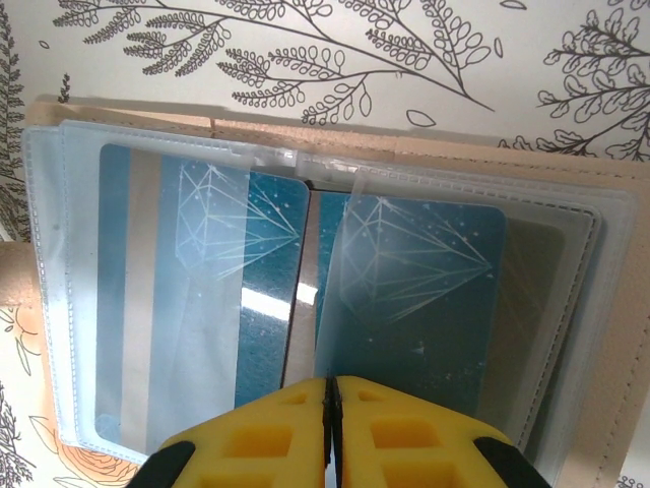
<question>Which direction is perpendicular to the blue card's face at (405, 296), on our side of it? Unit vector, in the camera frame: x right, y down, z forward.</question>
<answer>x=-0.23, y=0.20, z=-0.95</answer>
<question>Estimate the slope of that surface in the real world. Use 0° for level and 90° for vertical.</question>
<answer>2°</answer>
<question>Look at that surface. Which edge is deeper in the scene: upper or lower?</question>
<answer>the lower edge</answer>
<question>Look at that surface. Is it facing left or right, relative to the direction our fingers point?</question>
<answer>left</answer>
